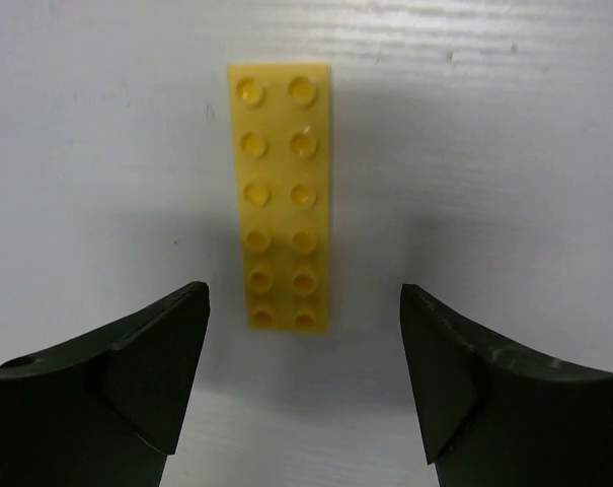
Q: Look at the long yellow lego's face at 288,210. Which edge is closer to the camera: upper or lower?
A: The upper edge.
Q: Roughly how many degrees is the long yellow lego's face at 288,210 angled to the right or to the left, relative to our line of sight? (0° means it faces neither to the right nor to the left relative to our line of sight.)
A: 10 deg to the left.
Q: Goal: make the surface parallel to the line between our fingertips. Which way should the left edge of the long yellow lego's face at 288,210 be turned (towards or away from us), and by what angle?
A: Turn it 5 deg towards us.
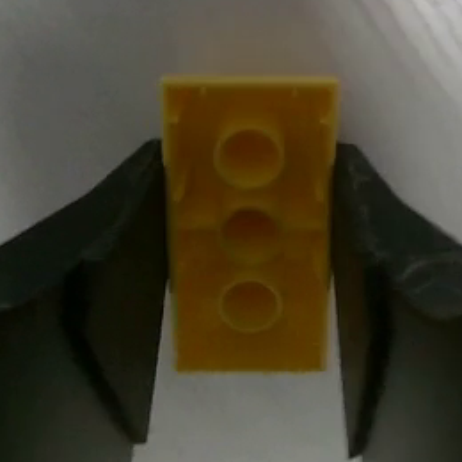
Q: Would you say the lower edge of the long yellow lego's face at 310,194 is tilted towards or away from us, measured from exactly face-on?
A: Away from us.
